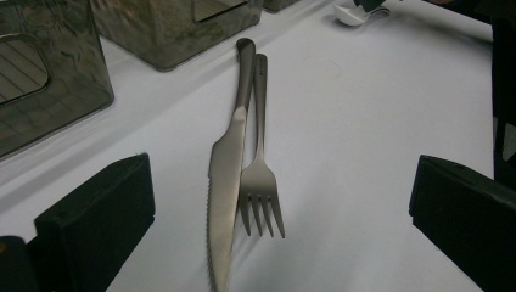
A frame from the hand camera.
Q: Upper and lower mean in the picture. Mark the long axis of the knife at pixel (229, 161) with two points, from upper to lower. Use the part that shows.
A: (252, 40) and (206, 290)
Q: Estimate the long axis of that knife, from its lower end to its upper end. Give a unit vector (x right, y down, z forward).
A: x=0.08, y=-0.77, z=0.63
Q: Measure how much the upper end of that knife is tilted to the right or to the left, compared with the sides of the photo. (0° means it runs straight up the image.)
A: to the right by 10°
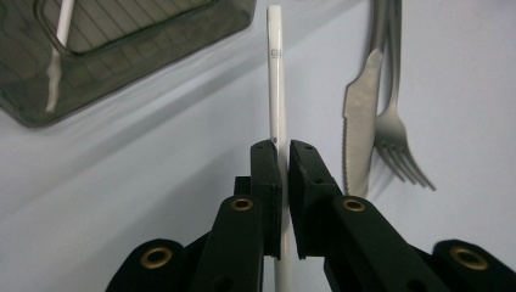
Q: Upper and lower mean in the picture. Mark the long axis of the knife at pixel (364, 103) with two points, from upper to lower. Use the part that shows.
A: (384, 0) and (347, 193)
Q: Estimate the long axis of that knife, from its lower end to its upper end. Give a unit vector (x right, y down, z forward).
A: x=0.32, y=-0.86, z=0.41
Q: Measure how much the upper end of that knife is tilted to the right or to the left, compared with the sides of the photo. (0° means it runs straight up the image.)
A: to the right by 11°
